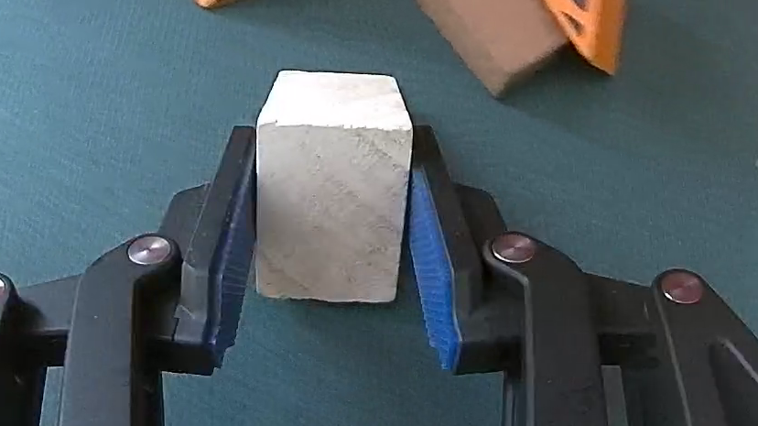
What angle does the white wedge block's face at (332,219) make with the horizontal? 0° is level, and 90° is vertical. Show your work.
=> Normal (right, down, forward): [0.04, 0.49, -0.87]
Up: [0.12, -0.32, -0.94]
Result: 48 deg
